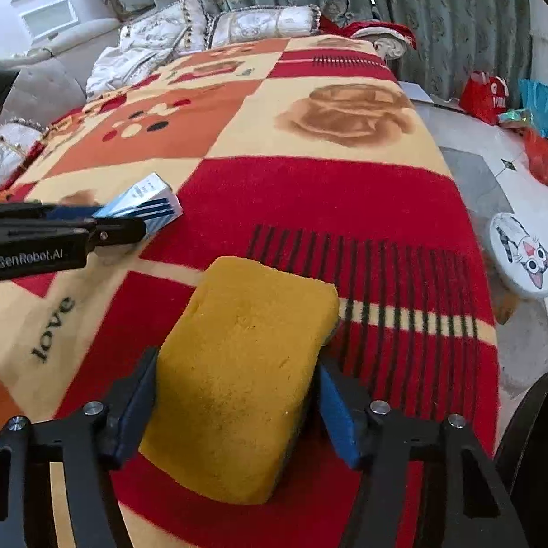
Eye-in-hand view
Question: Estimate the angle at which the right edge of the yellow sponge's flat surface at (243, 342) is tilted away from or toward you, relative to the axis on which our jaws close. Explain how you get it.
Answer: Normal (right, down, forward): (-0.02, -0.52, -0.85)
Line between the fingertips: (0.99, 0.01, 0.16)
Result: 9° toward me

